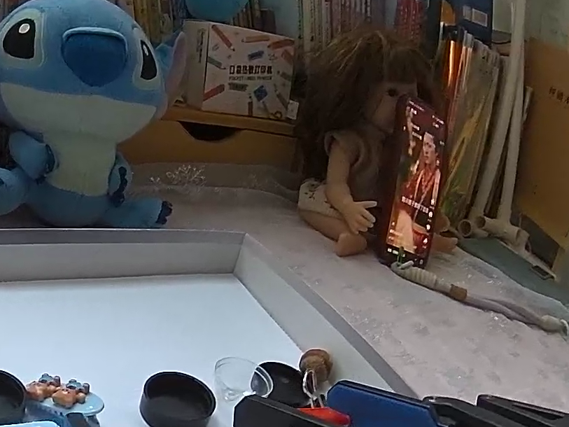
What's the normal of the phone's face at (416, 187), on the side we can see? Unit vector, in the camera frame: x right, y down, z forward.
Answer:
(0.57, 0.08, -0.82)
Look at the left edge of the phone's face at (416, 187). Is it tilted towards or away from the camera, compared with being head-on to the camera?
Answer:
Towards the camera.
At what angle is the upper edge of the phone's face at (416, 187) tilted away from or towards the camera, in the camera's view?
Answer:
Towards the camera by 4 degrees.
